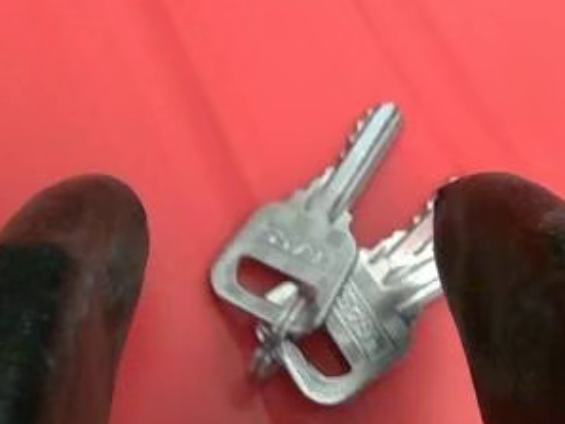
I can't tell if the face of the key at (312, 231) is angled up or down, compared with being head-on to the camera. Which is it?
up

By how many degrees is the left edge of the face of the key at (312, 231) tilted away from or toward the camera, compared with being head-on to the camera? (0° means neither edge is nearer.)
4 deg toward

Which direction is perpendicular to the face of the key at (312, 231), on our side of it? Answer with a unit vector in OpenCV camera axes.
(0.03, -0.52, -0.85)

